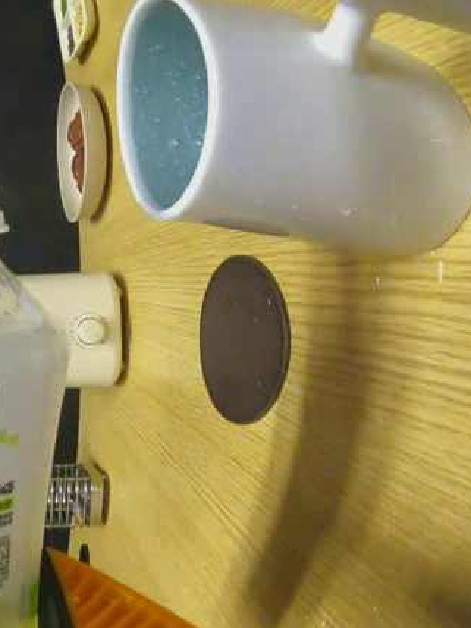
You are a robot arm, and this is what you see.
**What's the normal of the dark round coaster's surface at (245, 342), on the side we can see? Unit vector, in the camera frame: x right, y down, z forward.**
x=-0.85, y=0.04, z=-0.53

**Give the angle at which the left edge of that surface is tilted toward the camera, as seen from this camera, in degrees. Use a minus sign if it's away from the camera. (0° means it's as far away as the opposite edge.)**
-57

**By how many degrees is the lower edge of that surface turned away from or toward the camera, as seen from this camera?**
away by 6 deg

